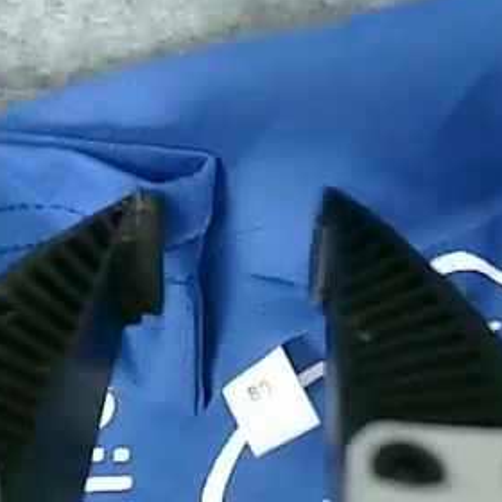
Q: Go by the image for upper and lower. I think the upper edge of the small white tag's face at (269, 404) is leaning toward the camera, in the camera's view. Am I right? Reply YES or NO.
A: YES
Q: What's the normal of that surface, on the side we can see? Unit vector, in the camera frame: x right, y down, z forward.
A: (0.03, 0.45, -0.89)
